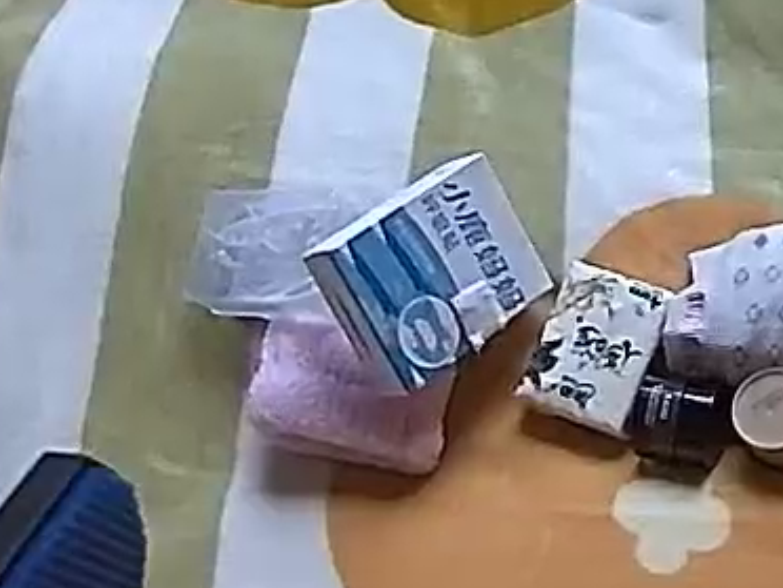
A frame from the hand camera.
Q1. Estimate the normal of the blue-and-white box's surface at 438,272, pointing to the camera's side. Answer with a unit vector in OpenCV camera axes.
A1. (0.46, -0.09, -0.88)

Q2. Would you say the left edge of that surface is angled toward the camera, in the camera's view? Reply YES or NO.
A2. YES

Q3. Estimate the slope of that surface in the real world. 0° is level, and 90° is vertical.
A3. 48 degrees

